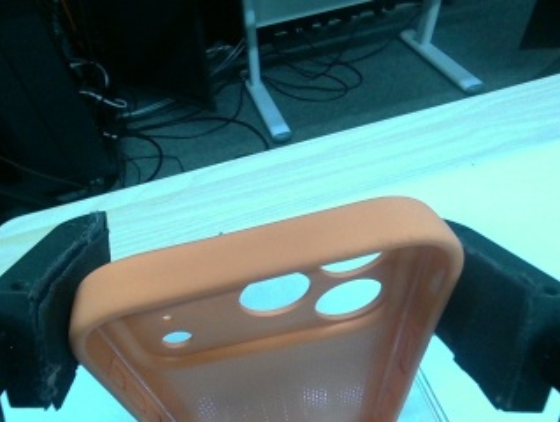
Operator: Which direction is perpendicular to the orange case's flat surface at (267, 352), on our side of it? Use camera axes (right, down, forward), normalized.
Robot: (0.20, 0.64, -0.74)
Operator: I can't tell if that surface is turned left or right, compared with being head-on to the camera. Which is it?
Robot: Right.
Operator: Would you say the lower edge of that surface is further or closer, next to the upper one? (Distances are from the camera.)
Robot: Further.
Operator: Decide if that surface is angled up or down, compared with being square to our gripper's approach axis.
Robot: Down.
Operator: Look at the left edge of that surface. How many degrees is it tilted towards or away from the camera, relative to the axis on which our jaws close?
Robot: 5° towards.
